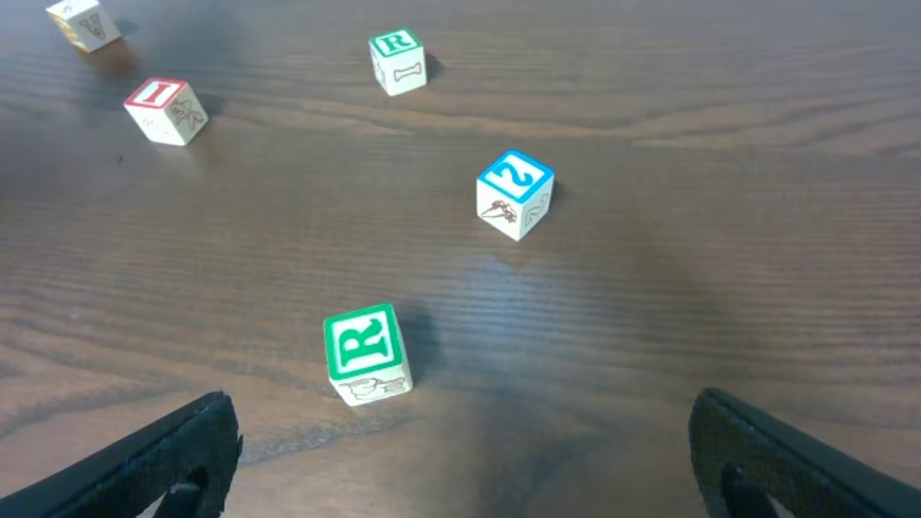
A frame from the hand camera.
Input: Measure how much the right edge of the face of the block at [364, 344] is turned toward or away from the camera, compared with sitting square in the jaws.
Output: toward by 3 degrees
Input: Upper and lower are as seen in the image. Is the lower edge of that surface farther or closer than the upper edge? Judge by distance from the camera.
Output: closer
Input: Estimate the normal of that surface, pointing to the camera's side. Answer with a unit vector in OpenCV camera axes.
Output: x=-0.05, y=-0.56, z=-0.83
